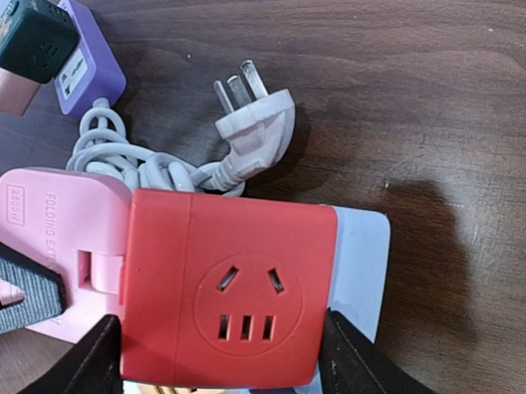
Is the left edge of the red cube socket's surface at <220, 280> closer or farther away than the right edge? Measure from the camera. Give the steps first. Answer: Normal (right, down, forward): (0.26, -0.04, -0.96)
Result: Closer.
